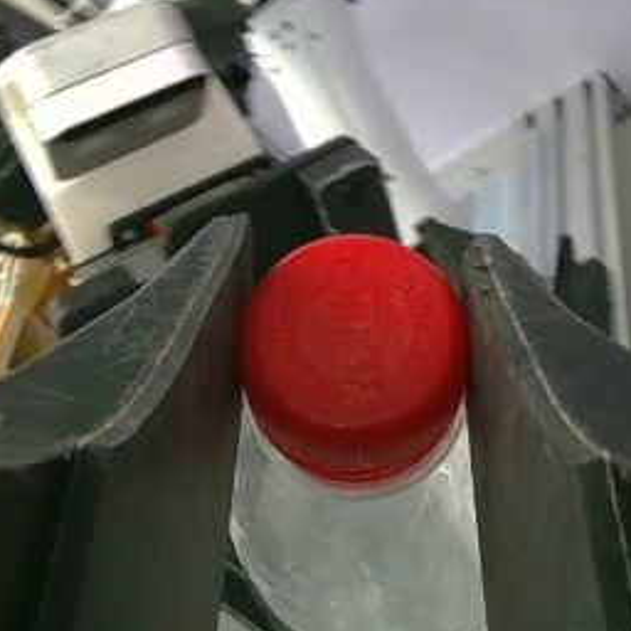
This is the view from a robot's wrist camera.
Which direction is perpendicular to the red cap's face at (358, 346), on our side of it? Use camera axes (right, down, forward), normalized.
[0.00, -0.38, -0.92]

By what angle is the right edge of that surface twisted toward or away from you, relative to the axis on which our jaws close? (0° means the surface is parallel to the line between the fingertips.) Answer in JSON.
{"direction": "away", "degrees": 2}

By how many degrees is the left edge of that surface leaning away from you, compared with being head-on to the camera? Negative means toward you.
-2

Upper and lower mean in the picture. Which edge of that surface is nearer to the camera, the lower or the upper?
The lower edge

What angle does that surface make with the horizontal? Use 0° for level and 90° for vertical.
50 degrees

